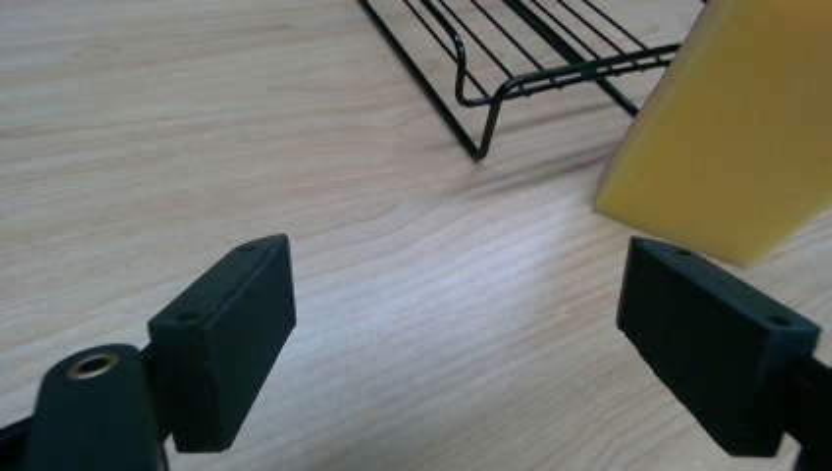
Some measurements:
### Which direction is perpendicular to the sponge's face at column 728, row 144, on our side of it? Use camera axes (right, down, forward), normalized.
x=-0.41, y=0.71, z=-0.57

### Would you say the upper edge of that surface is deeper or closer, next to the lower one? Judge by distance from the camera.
closer

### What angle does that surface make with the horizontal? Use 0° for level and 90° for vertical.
89 deg

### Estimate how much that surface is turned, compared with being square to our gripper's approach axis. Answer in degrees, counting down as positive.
33

